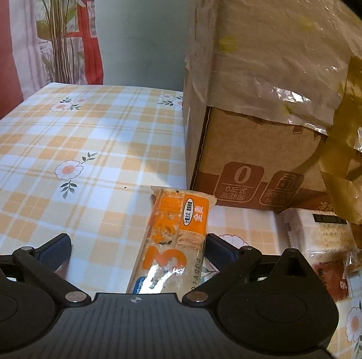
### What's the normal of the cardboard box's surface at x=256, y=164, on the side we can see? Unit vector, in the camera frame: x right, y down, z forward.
x=-0.02, y=0.70, z=-0.72

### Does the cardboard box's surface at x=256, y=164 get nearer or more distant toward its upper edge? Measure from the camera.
nearer

